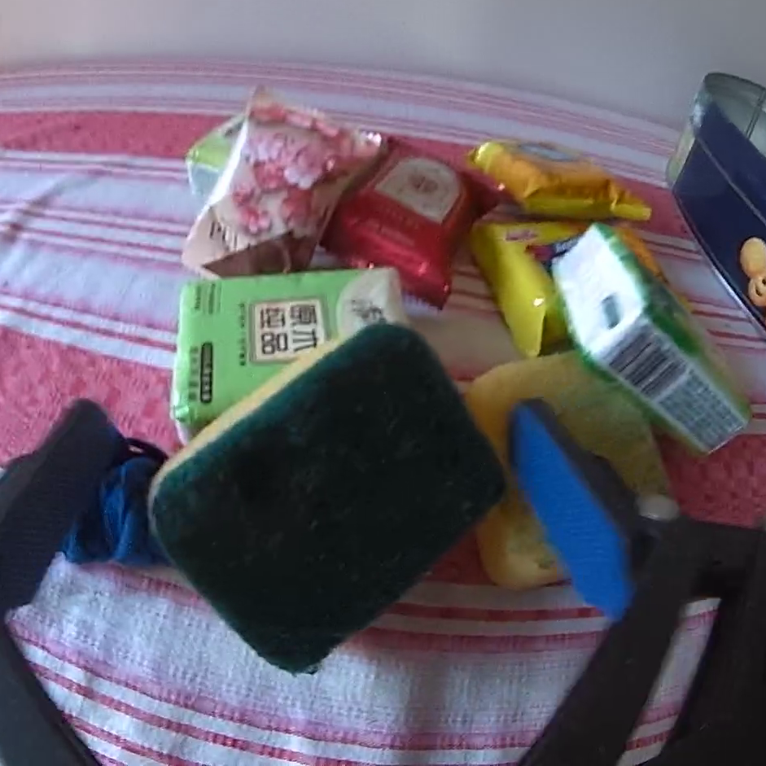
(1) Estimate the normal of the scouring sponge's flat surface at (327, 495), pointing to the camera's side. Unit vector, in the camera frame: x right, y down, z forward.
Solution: (0.38, 0.00, -0.93)
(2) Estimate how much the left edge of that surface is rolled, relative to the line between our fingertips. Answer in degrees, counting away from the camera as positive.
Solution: -13
